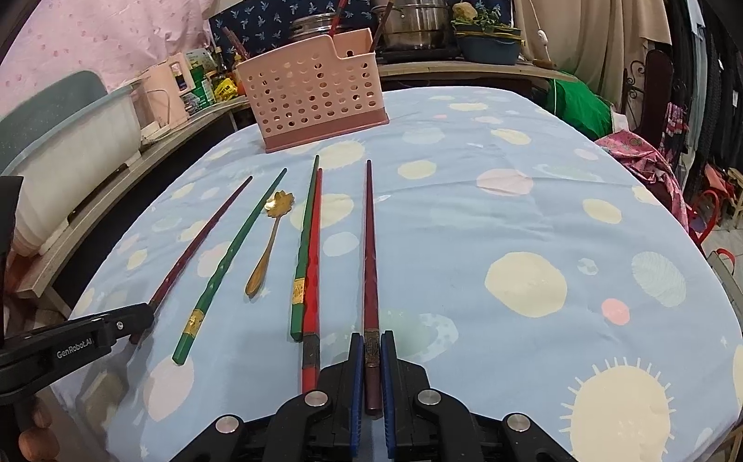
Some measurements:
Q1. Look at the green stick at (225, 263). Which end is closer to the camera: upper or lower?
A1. the lower end

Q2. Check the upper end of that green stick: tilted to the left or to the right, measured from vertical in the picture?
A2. to the right

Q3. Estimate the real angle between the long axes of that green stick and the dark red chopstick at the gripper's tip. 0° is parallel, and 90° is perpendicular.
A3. 6°

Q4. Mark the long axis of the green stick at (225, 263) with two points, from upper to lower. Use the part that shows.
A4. (286, 168) and (176, 364)

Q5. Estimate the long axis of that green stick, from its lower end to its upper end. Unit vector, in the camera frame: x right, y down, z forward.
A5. [0.07, -0.61, 0.79]

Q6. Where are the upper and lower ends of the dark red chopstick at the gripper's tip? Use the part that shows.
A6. (368, 160) and (373, 416)

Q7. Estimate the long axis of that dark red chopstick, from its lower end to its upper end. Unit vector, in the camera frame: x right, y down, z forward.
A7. [-0.02, -0.56, 0.83]

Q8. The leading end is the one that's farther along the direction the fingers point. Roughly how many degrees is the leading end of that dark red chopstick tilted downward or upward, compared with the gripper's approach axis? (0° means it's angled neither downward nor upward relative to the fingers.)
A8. upward by 27°

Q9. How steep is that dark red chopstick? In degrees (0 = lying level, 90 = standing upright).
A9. 4°

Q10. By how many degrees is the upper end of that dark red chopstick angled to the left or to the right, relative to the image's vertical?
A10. to the left by 1°

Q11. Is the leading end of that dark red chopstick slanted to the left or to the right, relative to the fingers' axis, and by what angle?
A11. to the left by 1°

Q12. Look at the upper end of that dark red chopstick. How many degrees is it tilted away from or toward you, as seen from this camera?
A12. away from me by 57°

